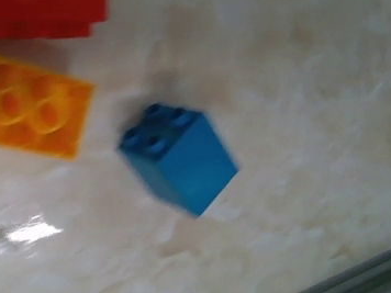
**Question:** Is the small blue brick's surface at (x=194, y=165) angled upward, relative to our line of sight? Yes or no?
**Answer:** No

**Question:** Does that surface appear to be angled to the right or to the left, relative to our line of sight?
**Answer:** Right

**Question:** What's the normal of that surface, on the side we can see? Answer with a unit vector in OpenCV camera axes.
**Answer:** x=0.67, y=0.18, z=-0.72

